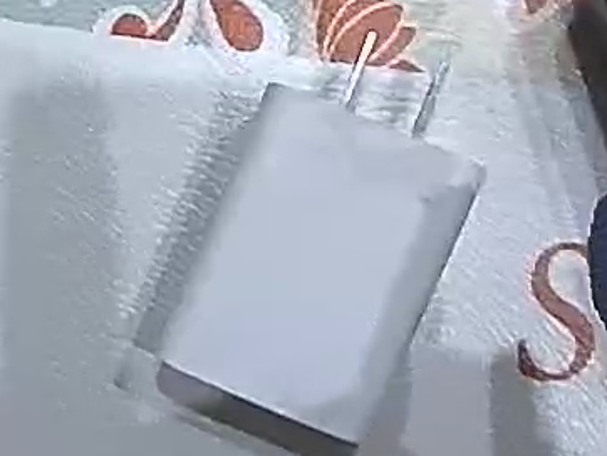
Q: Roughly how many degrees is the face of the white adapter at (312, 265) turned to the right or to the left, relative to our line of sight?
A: 1° right
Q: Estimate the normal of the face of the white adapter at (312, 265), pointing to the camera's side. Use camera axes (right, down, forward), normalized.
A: [0.01, -0.02, -1.00]
